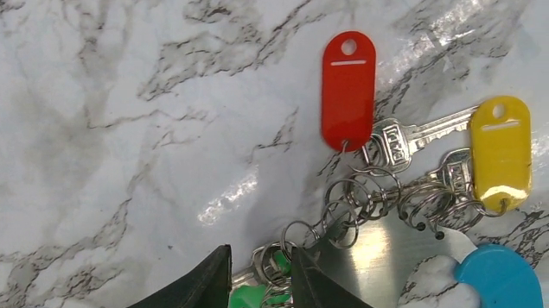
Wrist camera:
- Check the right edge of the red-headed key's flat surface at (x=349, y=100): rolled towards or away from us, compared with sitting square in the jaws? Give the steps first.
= Normal (right, down, forward): [-0.17, 0.08, -0.98]
Line between the fingertips: [1.00, 0.00, 0.00]
Result: Towards.
